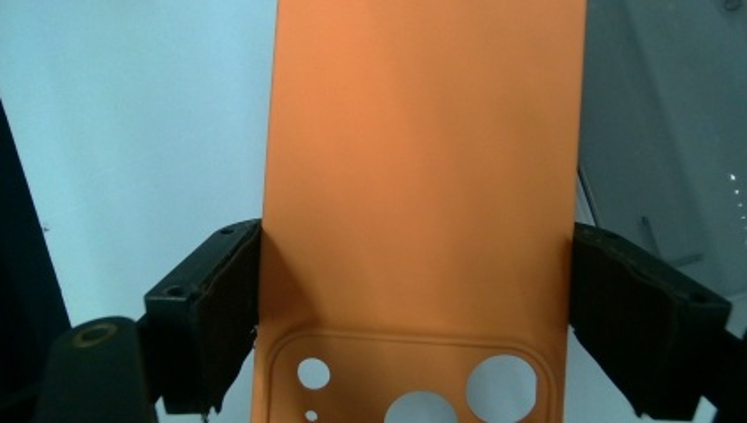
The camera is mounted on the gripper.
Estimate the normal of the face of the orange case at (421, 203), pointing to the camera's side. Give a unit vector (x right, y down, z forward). (-0.01, -0.01, -1.00)
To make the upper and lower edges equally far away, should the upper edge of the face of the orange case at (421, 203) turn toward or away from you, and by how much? turn it 2° toward me
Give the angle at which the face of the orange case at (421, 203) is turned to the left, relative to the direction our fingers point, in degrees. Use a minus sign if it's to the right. 1
